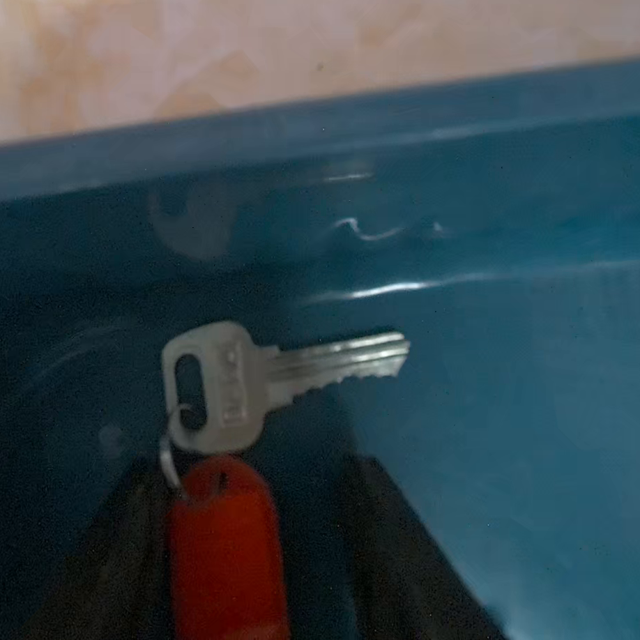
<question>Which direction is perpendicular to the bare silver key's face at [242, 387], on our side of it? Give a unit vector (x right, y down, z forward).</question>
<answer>[0.23, -0.01, -0.97]</answer>
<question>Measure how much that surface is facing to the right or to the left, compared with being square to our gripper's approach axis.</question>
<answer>7° to the right</answer>
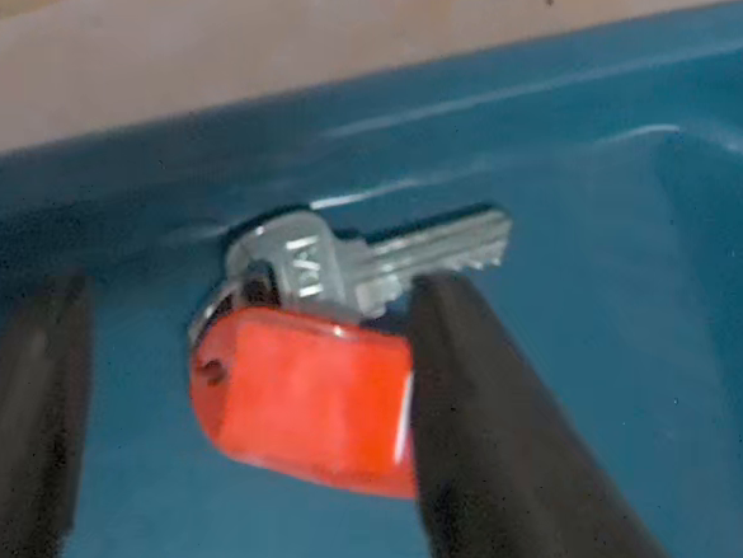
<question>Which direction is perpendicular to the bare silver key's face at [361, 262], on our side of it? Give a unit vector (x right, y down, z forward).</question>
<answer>[0.35, 0.16, -0.92]</answer>
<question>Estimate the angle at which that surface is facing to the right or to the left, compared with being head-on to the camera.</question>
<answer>20° to the right</answer>
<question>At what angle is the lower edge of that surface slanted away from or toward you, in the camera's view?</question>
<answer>9° away from me</answer>
